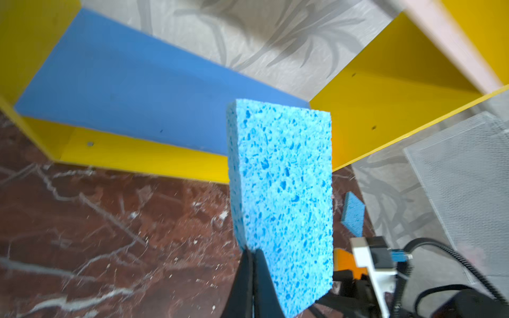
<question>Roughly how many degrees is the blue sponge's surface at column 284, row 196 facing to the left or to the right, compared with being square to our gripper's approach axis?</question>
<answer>28° right</answer>
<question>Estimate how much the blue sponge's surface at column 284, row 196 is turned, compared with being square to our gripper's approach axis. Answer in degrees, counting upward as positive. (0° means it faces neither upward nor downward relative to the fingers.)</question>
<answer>26</answer>
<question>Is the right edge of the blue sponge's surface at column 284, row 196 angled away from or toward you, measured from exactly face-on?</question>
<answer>away</answer>
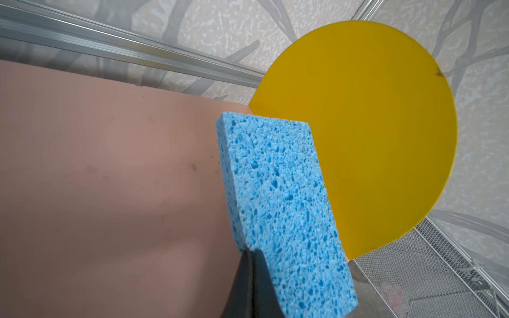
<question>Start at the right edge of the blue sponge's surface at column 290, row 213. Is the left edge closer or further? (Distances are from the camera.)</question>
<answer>closer</answer>
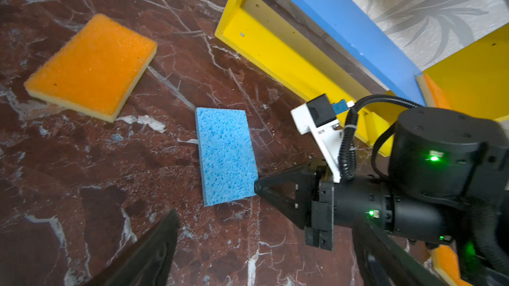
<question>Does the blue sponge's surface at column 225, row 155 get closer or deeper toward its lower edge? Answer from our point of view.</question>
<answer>closer</answer>
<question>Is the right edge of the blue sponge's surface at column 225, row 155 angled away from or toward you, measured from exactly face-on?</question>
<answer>away</answer>
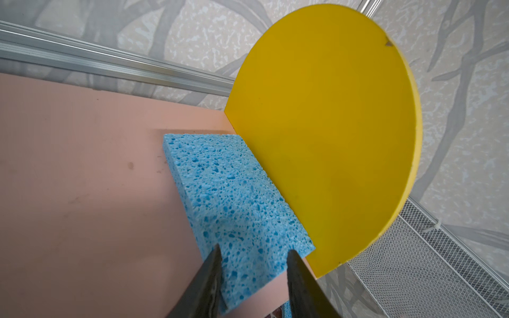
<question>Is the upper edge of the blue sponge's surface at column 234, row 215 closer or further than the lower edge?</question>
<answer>further</answer>
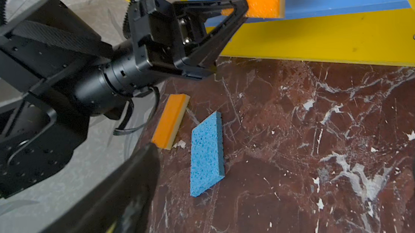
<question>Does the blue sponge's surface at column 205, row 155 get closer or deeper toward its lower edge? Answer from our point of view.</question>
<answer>closer</answer>
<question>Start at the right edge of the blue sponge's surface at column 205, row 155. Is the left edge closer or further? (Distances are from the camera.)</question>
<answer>further</answer>
